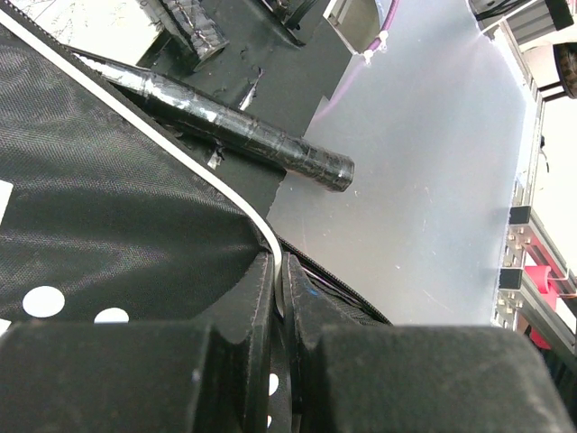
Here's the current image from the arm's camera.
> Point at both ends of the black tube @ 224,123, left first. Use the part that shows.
70,53 and 352,180
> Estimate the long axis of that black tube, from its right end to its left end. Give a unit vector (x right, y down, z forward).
[-0.78, -0.25, -0.57]
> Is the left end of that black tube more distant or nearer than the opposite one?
Nearer
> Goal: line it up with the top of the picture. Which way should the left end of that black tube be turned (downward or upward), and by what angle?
Turn it down by 24 deg
